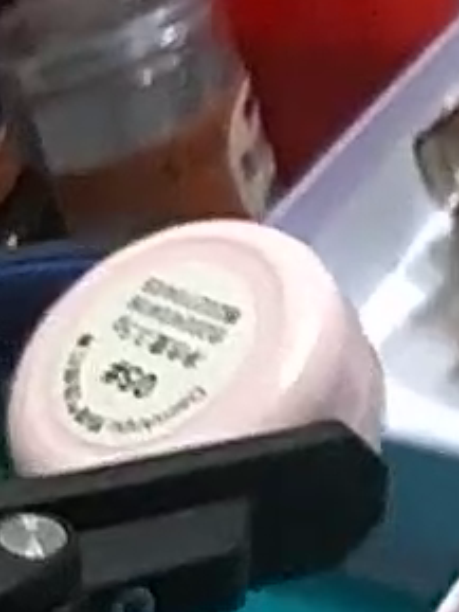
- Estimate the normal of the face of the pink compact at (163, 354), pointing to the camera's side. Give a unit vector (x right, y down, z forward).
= (-0.40, -0.62, -0.67)
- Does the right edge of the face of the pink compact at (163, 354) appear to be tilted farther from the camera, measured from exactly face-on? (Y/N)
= N
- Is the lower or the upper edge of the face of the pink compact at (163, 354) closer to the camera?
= The lower edge
